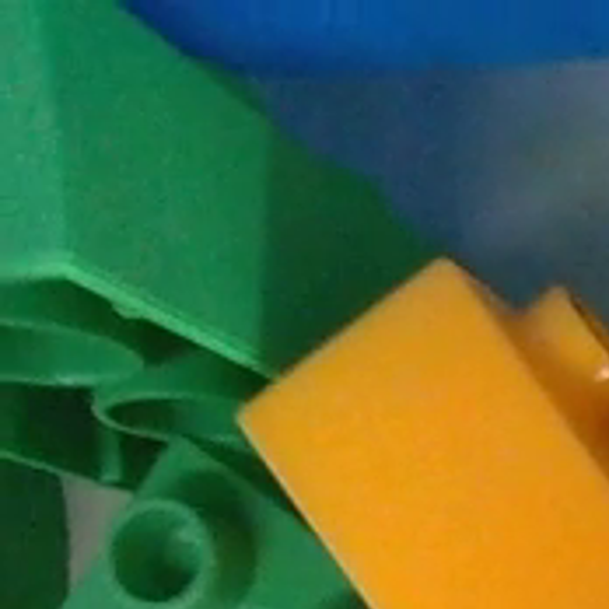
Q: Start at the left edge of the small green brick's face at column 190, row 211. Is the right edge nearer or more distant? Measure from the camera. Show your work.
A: Normal (right, down, forward): [0.82, -0.16, -0.55]
Result: More distant
